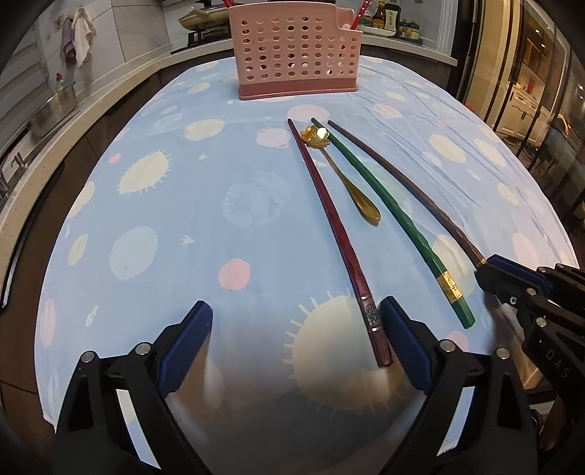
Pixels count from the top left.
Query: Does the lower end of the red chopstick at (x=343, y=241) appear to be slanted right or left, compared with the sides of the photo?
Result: right
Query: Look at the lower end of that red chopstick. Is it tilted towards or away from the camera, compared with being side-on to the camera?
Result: towards the camera
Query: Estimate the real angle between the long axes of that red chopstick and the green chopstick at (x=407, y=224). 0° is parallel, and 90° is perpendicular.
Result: 8°
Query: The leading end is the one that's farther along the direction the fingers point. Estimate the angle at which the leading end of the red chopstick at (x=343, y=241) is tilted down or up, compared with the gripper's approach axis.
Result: up by 41°
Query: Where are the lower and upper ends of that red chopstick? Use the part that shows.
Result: (x=387, y=366) and (x=288, y=118)
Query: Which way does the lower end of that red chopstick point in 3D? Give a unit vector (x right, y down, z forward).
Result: (0.22, 0.81, -0.54)
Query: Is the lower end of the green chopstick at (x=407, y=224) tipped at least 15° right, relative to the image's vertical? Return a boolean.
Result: true
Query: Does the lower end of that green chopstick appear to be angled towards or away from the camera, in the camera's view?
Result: towards the camera
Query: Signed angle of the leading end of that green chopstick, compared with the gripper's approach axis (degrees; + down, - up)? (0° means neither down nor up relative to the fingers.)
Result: -40
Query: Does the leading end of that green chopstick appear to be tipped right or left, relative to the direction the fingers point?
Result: left
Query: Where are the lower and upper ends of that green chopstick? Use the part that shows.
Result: (x=470, y=327) and (x=327, y=133)
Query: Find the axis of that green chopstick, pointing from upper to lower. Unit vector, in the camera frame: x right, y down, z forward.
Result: (0.35, 0.77, -0.53)
